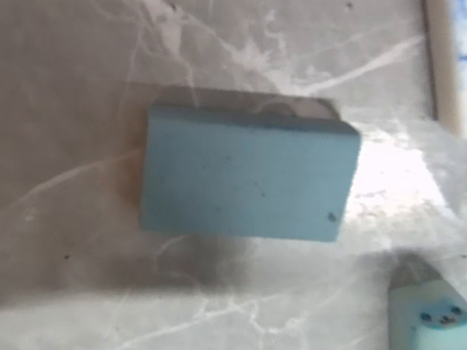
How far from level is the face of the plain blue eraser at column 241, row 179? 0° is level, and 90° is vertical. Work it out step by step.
Normal (right, down, forward): (0.18, 0.46, -0.87)
Up: (0.18, 0.43, -0.88)
Result: 2°
